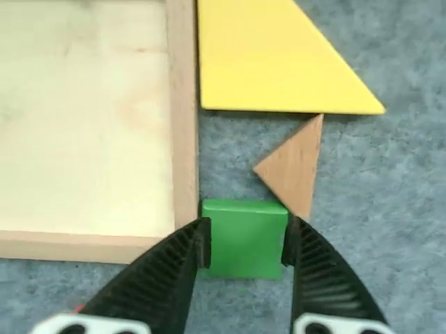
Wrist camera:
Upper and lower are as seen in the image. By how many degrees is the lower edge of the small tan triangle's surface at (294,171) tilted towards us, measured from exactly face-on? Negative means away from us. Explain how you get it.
Normal (right, down, forward): [-0.04, 0.25, -0.97]
Result: -15
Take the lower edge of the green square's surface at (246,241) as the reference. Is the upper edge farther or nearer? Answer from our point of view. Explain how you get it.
Normal (right, down, forward): [-0.06, 0.29, -0.96]
Result: Nearer.
